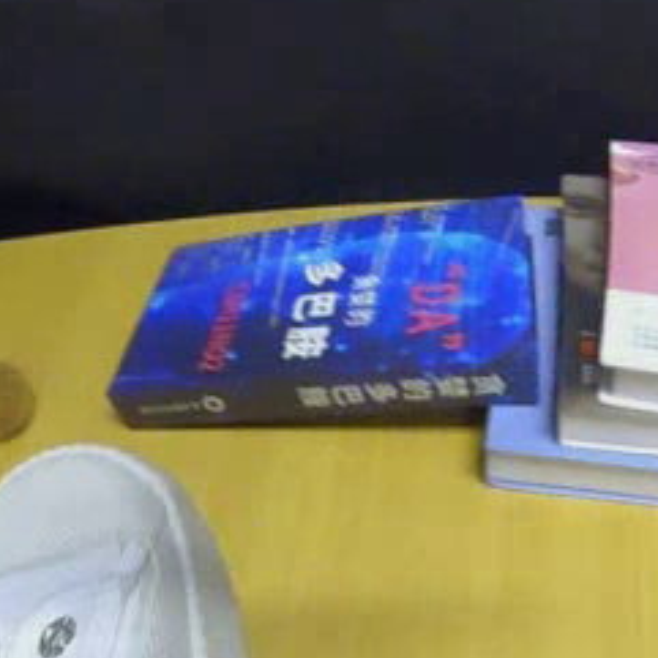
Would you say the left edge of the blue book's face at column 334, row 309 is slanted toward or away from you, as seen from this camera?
away from me
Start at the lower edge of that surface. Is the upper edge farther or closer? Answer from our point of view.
farther
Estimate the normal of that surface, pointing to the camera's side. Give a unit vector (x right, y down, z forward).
x=-0.30, y=-0.74, z=-0.60
